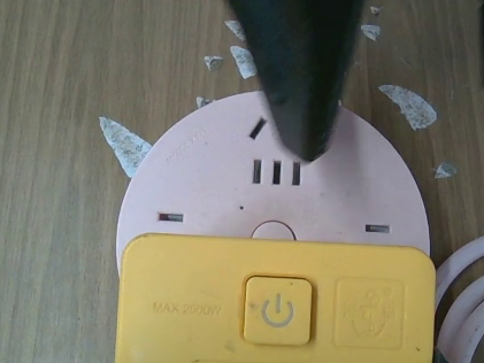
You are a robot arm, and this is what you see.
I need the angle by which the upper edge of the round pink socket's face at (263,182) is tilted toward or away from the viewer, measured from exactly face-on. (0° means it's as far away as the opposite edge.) Away by 16 degrees.
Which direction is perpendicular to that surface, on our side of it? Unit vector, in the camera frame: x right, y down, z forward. (-0.02, -0.28, -0.96)
